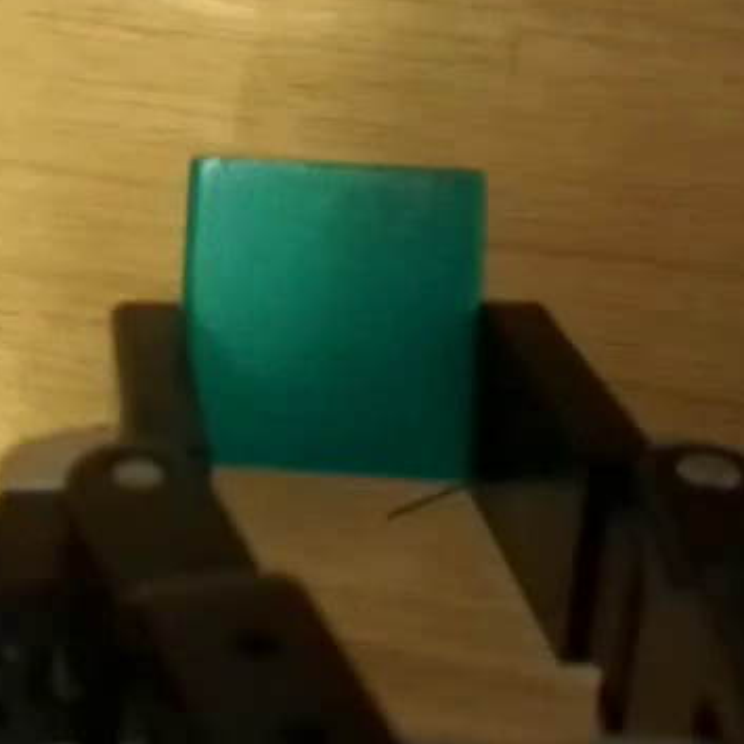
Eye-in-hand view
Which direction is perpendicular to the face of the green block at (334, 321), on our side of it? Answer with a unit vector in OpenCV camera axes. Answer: [0.13, 0.06, -0.99]
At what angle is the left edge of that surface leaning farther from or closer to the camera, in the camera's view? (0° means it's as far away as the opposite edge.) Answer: closer by 6°
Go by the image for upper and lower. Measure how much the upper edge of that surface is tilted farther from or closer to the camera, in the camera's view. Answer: closer by 2°
